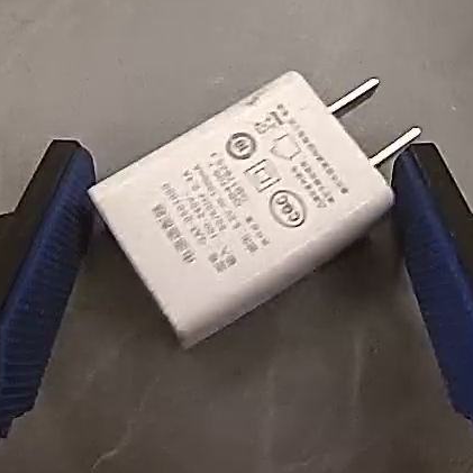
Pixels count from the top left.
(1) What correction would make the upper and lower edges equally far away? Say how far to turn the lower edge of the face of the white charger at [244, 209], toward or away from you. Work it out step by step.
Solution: Normal (right, down, forward): (0.05, -0.23, -0.97)
Result: Turn it away from me by 15°
